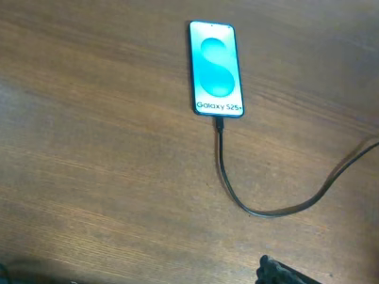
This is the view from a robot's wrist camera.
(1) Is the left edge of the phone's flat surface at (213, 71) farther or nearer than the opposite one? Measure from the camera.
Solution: nearer
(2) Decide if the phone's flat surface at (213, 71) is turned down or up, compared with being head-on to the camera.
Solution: up
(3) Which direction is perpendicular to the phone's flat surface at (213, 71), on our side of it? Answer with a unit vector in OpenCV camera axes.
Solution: [0.35, -0.35, -0.87]
